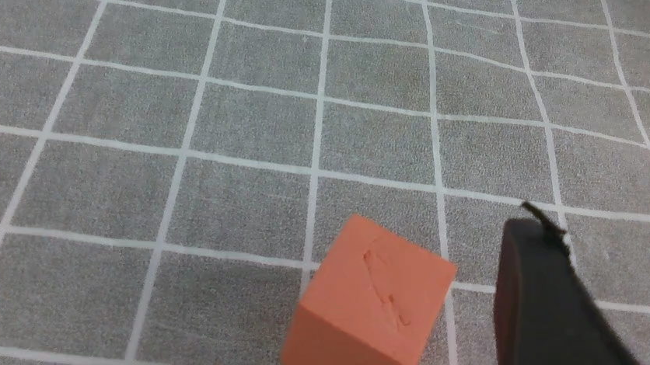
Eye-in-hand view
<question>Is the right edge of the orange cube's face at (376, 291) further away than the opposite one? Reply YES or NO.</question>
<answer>YES</answer>
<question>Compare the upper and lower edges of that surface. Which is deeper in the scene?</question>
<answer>Upper.</answer>
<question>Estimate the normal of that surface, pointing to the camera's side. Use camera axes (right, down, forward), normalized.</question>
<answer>[0.18, -0.61, -0.77]</answer>
